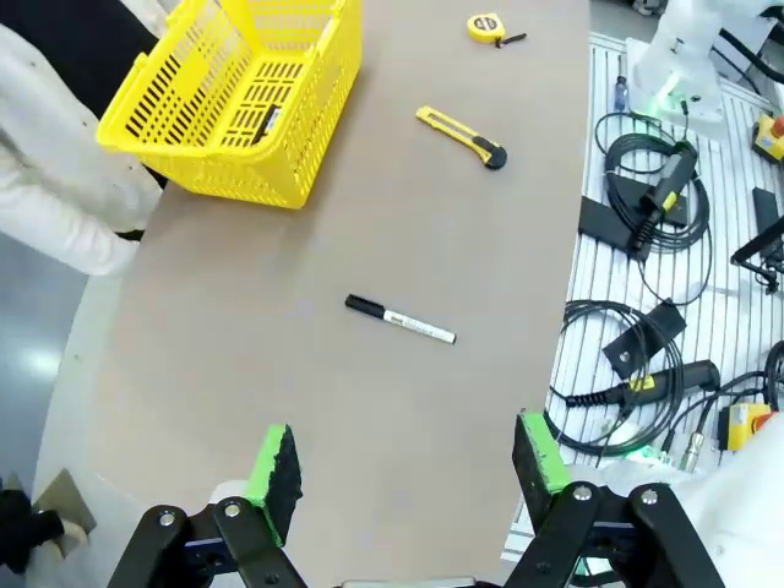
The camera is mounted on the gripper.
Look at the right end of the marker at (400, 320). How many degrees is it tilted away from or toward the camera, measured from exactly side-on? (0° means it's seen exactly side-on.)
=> 7 degrees toward
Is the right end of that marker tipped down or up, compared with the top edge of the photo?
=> down
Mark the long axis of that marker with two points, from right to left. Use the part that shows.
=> (455, 340) and (345, 299)
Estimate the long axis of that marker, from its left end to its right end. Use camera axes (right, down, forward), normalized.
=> (0.93, 0.34, -0.15)
